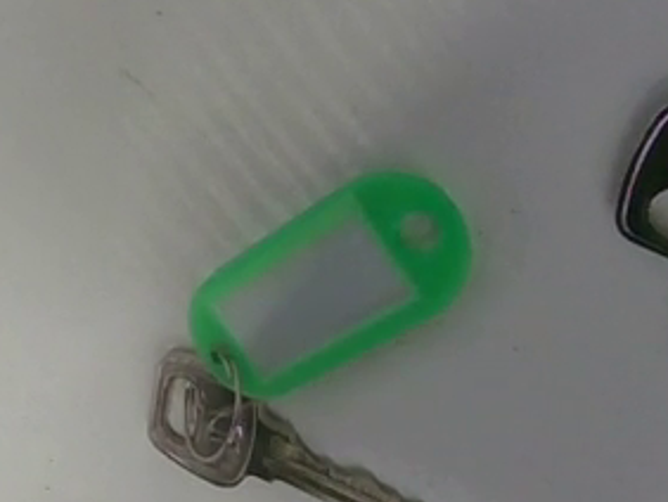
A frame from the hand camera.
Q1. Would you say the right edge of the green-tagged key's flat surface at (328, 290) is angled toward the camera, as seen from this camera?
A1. Yes.

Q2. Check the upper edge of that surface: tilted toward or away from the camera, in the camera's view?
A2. Toward.

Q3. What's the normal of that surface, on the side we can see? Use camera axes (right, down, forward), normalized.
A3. (-0.37, 0.36, -0.86)

